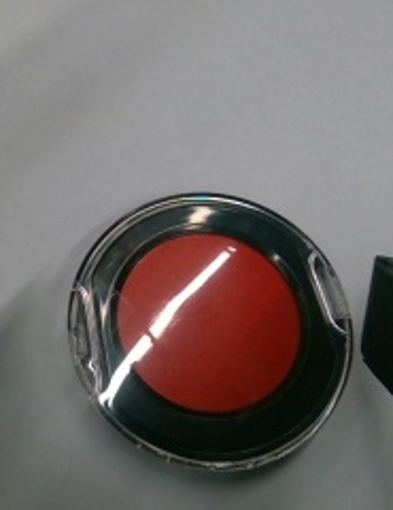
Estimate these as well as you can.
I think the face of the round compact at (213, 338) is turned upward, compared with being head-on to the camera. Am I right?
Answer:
Yes
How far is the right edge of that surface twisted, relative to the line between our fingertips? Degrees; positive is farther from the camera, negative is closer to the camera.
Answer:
1
